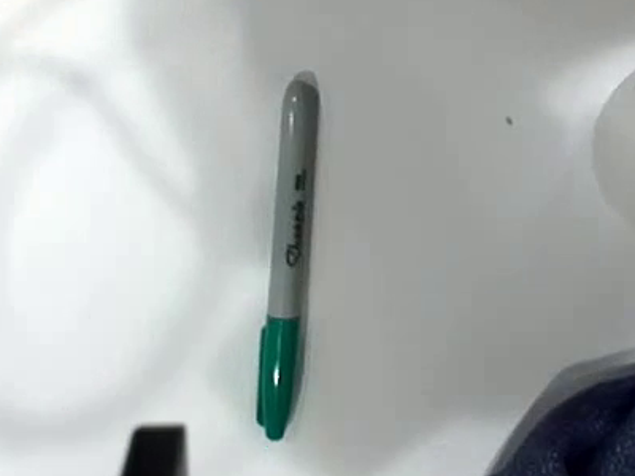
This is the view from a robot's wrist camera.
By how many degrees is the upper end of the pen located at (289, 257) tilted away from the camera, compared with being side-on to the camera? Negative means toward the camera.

-11

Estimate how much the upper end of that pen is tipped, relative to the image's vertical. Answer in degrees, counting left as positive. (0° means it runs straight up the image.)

-5

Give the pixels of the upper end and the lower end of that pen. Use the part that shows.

(305, 71) and (274, 439)

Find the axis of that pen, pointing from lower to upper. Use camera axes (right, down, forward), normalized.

[0.09, -0.98, -0.17]

